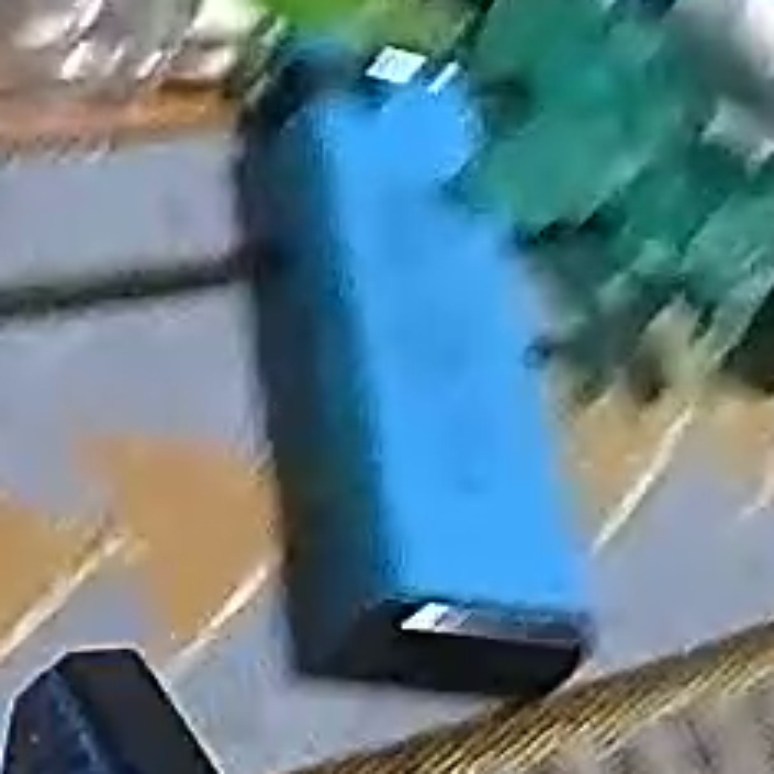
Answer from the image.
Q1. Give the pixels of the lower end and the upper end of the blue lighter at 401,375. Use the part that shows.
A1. 450,708 and 335,45

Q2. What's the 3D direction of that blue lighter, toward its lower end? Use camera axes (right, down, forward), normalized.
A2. (0.15, 0.79, -0.60)

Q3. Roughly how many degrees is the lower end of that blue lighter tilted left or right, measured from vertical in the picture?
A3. 10 degrees right.

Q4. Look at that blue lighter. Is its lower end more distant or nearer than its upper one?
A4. Nearer.

